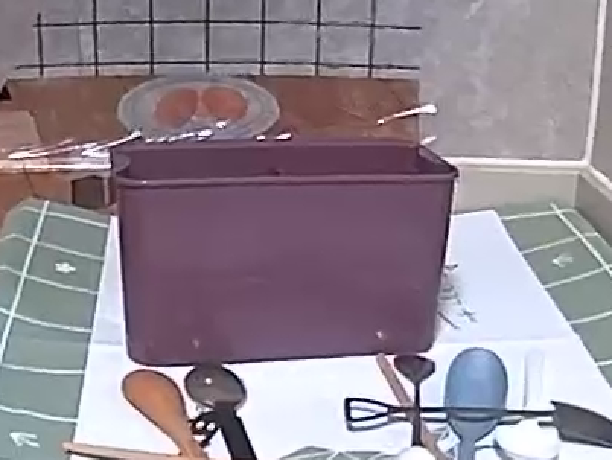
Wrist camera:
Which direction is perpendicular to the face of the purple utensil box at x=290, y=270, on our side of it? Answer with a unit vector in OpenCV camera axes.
x=0.22, y=0.35, z=-0.91
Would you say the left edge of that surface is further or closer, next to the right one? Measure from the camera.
closer
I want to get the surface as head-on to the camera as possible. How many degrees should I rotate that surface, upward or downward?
turn it 23° up
